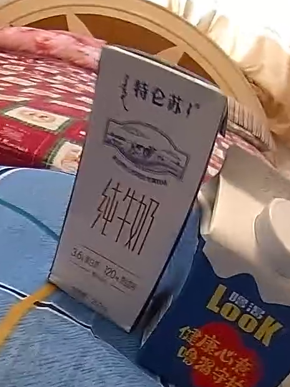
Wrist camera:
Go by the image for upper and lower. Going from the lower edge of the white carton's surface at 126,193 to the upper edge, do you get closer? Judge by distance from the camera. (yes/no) Yes
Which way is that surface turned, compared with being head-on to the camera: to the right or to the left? Left
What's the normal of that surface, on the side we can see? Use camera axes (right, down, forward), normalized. [-0.20, 0.22, -0.96]
